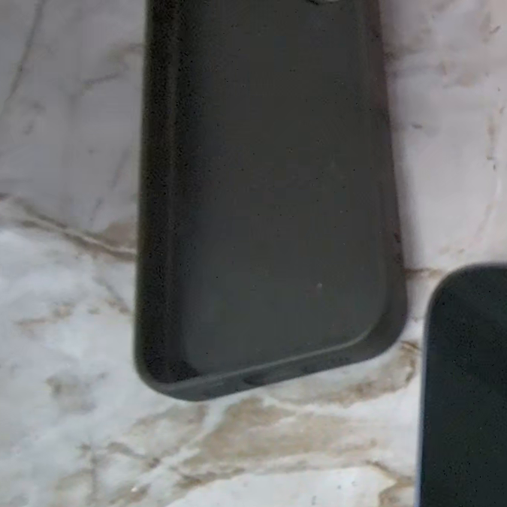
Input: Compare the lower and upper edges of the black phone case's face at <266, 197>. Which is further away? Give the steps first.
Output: Normal (right, down, forward): (-0.68, -0.42, -0.61)
Result: The upper edge.
